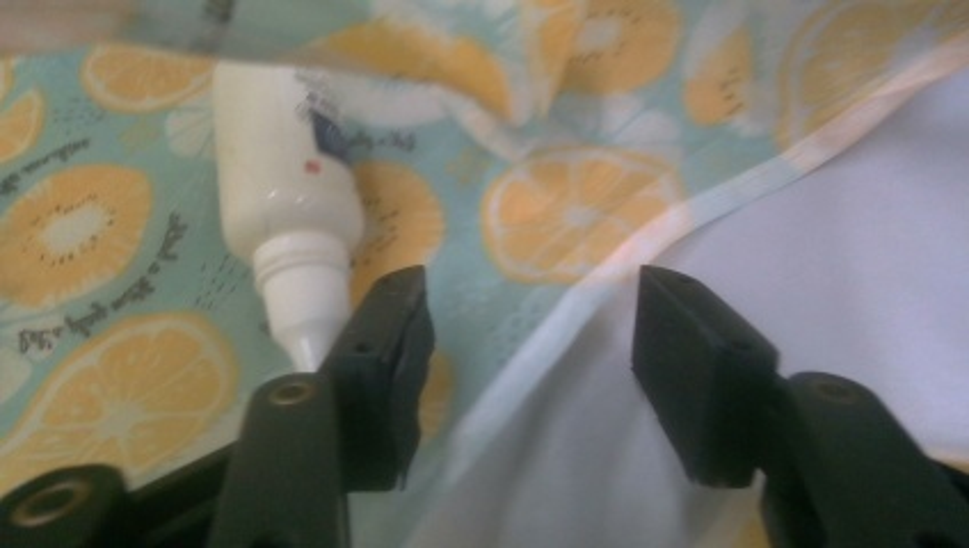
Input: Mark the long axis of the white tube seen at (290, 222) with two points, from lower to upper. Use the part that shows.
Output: (325, 367) and (253, 62)
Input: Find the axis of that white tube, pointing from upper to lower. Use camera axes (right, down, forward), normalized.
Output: [0.30, 0.93, -0.22]
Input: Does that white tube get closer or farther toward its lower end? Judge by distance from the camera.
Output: closer
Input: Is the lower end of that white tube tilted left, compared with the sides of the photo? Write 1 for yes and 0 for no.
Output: 0
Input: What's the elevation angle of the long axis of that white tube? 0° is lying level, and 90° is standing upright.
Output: 10 degrees
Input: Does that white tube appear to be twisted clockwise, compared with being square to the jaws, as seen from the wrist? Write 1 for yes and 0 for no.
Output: 0
